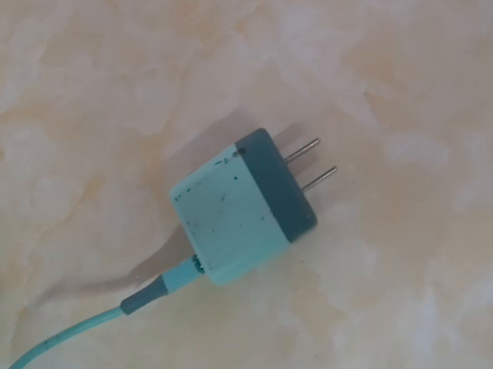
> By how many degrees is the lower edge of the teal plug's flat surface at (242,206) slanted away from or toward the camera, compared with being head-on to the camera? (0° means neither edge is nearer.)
Toward by 5 degrees
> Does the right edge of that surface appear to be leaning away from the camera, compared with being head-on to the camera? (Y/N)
N
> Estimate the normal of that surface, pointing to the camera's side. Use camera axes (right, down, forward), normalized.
[-0.19, -0.14, -0.97]
